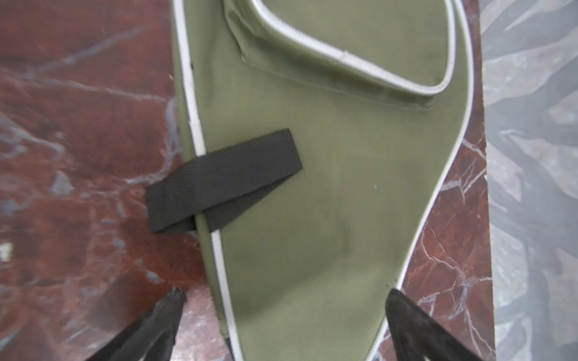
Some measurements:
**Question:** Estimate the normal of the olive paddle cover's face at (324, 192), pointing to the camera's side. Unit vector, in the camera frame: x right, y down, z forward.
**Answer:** [0.43, 0.08, -0.90]

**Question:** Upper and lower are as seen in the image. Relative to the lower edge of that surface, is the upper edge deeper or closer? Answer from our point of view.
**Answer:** Closer

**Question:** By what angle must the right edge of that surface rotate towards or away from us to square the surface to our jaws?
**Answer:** Turn it towards us by 24 degrees

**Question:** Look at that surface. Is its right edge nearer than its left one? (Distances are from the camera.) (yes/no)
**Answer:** No

